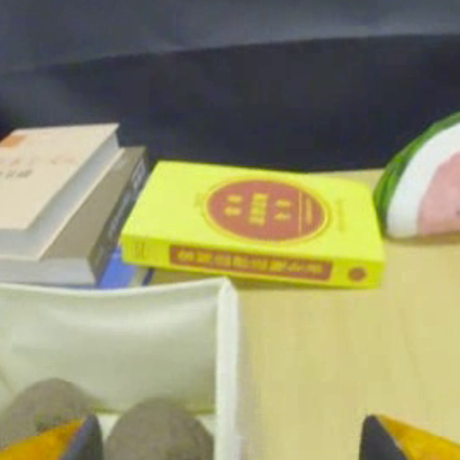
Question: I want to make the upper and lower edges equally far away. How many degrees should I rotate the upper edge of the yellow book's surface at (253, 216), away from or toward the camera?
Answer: Turn it toward the camera by 56°.

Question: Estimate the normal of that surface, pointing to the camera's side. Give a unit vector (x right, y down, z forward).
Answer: (0.08, -0.81, -0.58)

